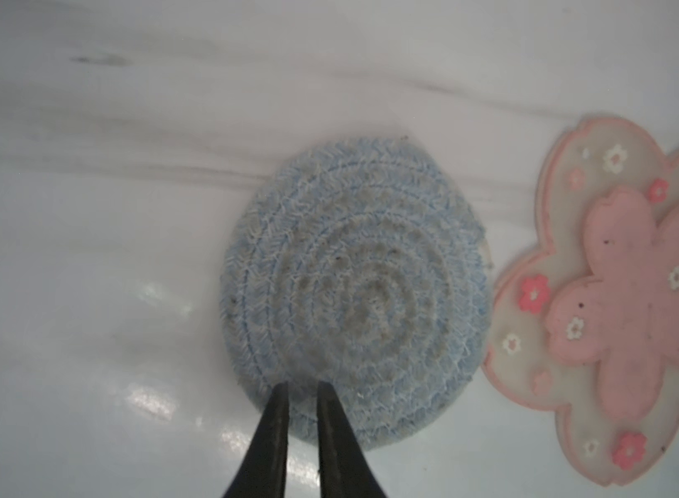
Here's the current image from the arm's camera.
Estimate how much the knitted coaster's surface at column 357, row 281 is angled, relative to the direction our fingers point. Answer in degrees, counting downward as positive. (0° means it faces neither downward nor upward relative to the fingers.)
-22

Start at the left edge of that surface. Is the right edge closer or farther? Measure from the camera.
farther

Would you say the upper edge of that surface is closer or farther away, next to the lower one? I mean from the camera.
closer

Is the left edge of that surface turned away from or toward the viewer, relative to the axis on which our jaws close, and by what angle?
8° toward

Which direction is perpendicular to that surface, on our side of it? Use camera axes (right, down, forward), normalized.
x=0.26, y=0.10, z=-0.96

